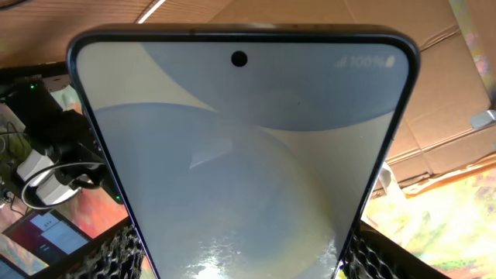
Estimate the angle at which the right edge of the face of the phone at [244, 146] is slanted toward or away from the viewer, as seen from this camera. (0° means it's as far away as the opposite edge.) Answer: 3° toward
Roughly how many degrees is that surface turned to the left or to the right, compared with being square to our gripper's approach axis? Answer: 1° left
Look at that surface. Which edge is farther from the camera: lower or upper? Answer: lower
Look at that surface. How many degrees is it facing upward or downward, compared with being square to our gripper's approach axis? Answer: 5° down
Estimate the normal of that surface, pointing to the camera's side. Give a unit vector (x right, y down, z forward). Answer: [-0.03, 0.52, -0.86]
